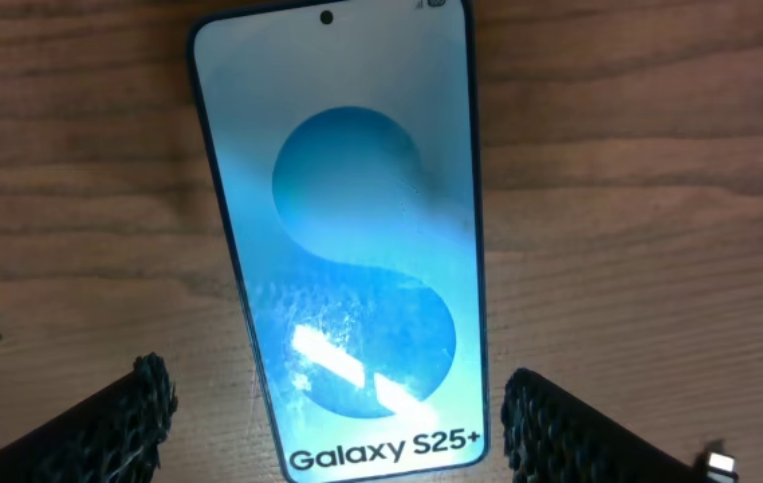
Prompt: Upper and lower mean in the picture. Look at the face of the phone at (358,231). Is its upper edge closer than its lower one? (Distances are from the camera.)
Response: Yes.

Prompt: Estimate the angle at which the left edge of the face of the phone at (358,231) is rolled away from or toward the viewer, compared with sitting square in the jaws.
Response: 2 degrees toward.

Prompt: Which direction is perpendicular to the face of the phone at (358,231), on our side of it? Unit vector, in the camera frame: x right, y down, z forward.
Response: [0.13, 0.29, -0.95]

